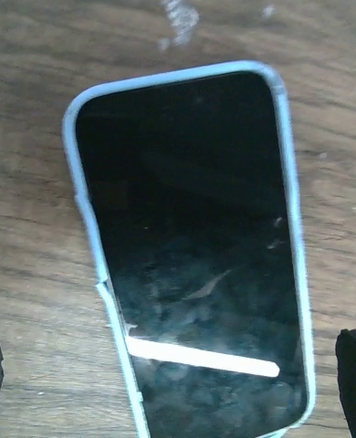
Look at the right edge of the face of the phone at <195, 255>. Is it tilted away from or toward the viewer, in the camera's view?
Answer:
Away from the viewer.
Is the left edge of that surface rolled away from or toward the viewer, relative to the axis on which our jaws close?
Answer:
Toward the viewer.
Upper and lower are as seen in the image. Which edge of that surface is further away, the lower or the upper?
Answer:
The lower edge.
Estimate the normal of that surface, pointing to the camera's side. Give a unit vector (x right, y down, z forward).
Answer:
(0.19, 0.19, -0.96)
